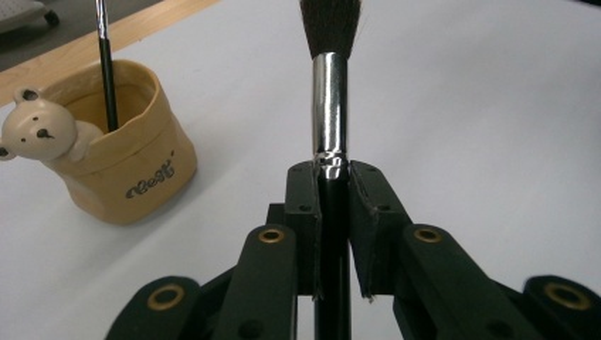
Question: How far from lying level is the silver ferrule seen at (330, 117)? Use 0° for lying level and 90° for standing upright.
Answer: 25 degrees.

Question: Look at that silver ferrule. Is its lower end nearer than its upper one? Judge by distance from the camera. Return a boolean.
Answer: True

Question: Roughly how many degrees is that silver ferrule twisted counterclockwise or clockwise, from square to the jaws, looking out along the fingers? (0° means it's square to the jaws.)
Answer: 0 degrees.

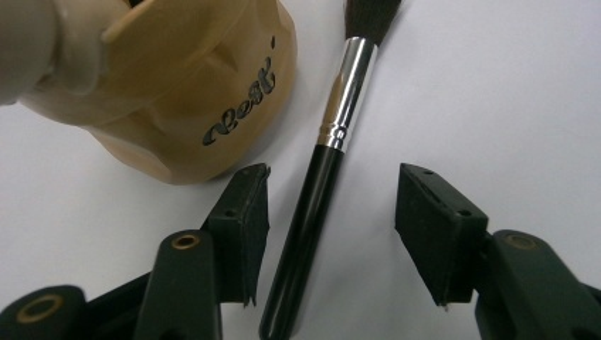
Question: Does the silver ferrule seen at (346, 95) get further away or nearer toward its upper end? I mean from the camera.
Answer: Further away.

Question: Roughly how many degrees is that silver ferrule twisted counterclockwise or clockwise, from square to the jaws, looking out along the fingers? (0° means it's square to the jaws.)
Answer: Clockwise by 22 degrees.

